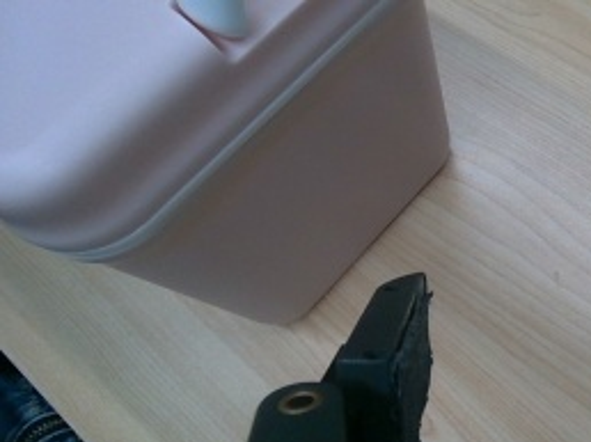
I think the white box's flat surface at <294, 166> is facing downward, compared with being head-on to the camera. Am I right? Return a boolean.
True

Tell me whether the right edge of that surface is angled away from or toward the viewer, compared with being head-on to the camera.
Away.

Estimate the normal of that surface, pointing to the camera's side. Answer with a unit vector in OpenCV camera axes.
[0.63, 0.58, -0.52]

